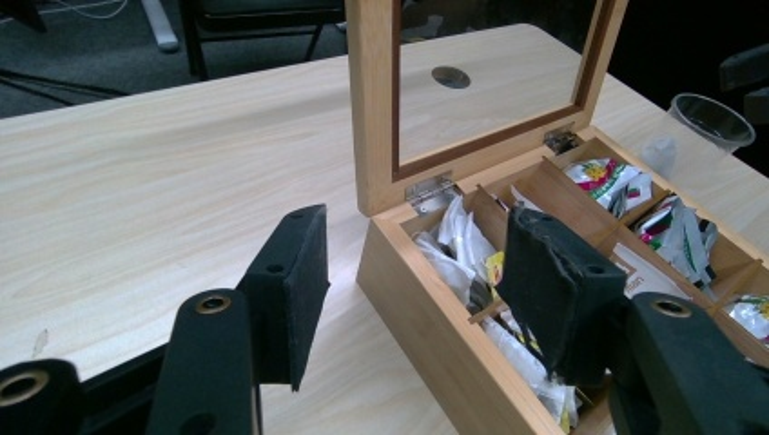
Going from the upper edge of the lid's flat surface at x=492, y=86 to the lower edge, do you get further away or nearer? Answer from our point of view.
Further away.
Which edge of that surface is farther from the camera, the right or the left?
The right edge.
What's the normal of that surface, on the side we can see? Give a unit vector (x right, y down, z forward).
[0.57, 0.42, -0.71]
